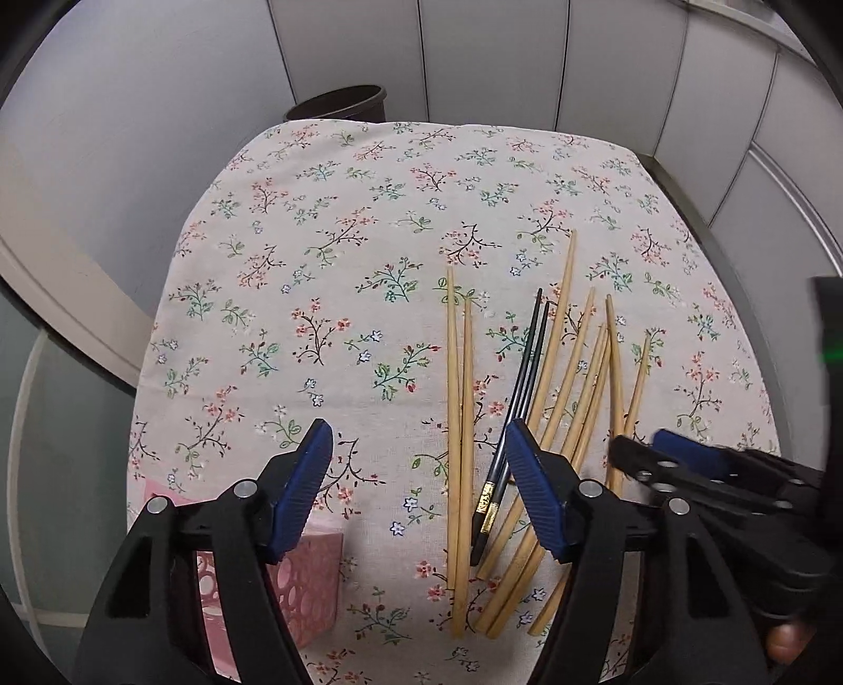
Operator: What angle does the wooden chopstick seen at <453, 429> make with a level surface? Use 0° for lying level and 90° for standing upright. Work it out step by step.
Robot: Ends: upper <450, 266>; lower <451, 588>
Axis, lower to upper (right, down, forward): (0.03, -0.88, 0.48)
Up: (-0.07, -0.46, -0.88)
Result: 1 degree
